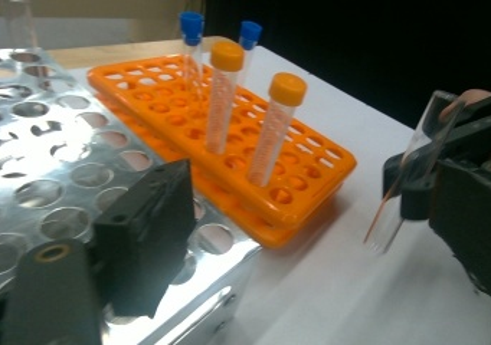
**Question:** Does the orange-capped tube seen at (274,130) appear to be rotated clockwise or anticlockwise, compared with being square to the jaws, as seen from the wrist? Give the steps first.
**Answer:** Ends: lower (255,184); upper (294,75)
Axis, upper to lower (right, down, forward): (-0.21, 0.67, 0.72)
Fingers: (0.11, -0.30, 0.95)
Result: clockwise

